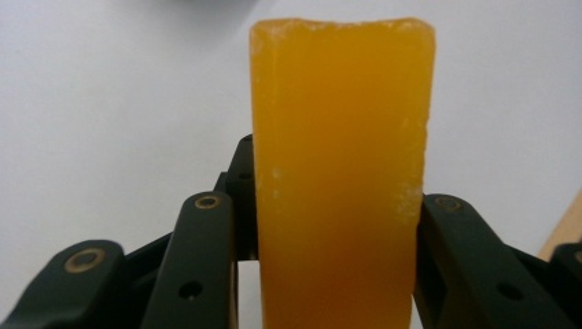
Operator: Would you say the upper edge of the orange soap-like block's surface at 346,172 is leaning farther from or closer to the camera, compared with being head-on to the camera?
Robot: Closer.
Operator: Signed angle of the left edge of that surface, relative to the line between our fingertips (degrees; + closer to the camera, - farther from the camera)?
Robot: 1
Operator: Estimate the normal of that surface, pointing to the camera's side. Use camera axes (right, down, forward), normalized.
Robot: [0.01, 0.23, -0.97]
